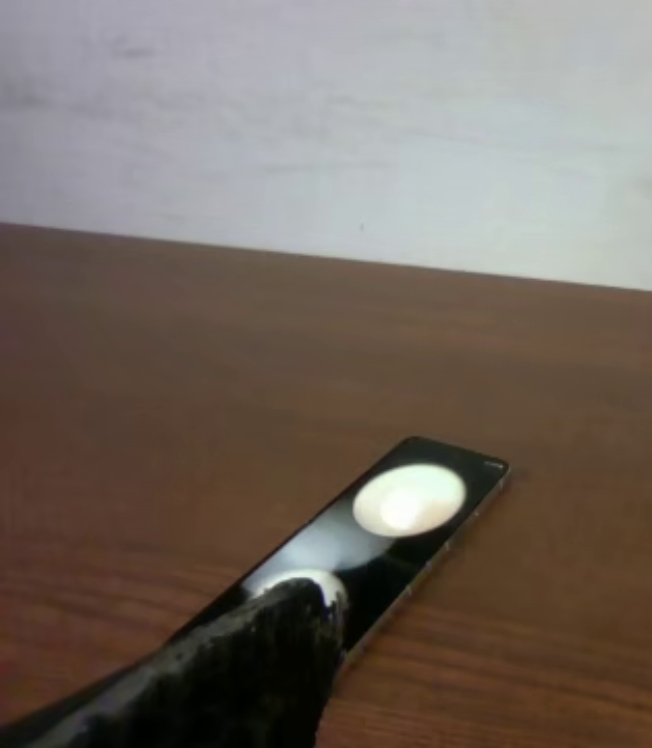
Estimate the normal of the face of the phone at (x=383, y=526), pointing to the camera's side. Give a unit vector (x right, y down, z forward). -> (-0.17, -0.86, -0.48)
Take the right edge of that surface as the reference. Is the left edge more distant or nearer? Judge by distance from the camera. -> more distant
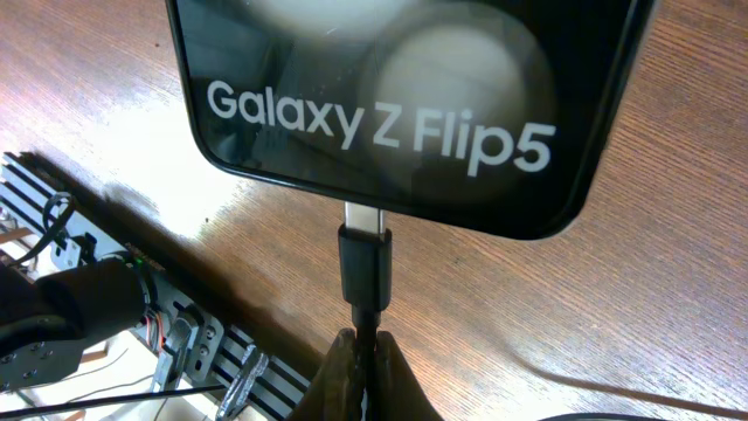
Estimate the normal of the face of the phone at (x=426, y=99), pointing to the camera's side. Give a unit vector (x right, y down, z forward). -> (-0.32, 0.40, -0.86)
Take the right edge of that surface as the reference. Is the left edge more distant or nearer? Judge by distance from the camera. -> more distant
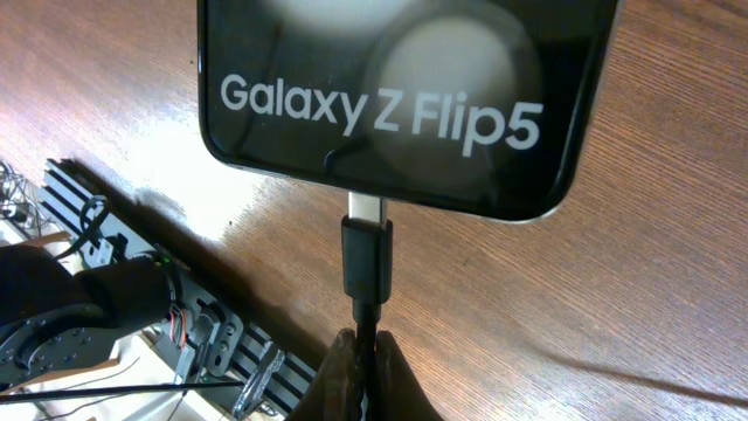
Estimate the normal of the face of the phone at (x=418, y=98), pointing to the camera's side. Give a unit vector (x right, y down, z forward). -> (-0.33, 0.24, -0.91)
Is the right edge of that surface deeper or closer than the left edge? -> closer
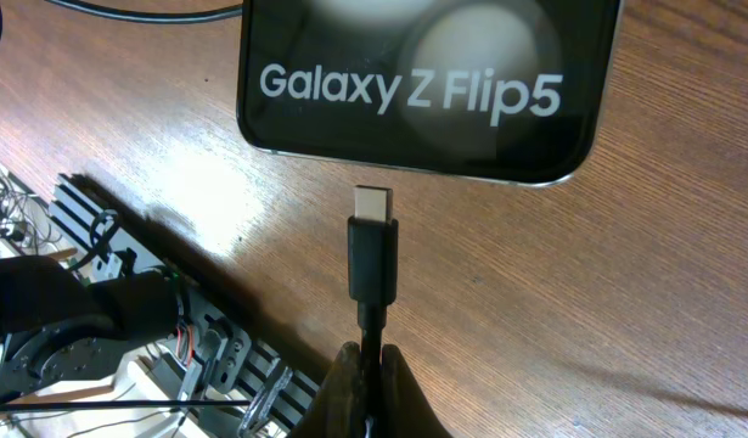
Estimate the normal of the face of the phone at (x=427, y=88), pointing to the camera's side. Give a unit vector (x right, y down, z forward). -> (-0.34, 0.11, -0.93)
